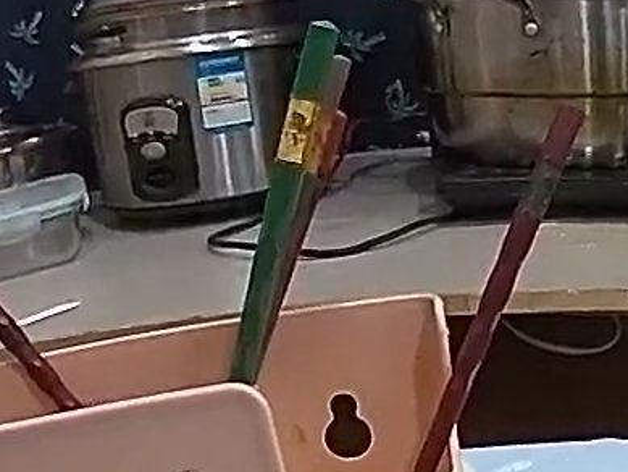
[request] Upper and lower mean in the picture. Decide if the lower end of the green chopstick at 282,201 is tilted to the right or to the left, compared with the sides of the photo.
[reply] to the left
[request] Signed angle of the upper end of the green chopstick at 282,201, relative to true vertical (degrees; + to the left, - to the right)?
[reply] -21
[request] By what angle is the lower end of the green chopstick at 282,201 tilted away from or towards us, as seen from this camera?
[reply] 9° away from us
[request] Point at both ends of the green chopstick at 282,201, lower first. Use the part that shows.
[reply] 243,383 and 325,21
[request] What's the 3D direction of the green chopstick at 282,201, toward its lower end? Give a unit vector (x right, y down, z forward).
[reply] (-0.22, 0.96, 0.18)
